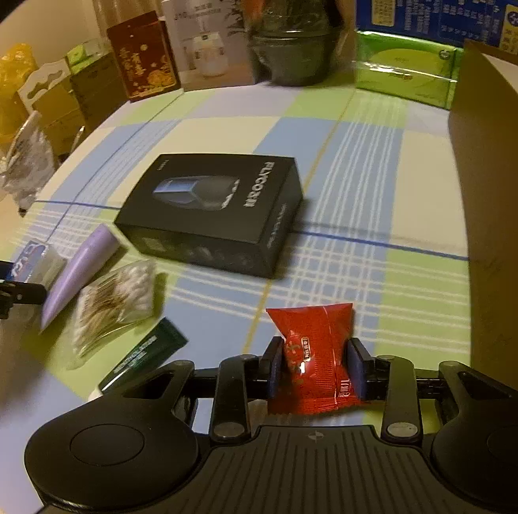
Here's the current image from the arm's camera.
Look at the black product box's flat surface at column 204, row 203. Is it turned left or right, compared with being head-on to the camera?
left
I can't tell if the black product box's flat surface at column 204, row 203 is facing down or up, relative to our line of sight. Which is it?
up
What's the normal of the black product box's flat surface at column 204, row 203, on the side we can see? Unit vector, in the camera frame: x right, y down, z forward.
[-0.21, -0.50, -0.84]
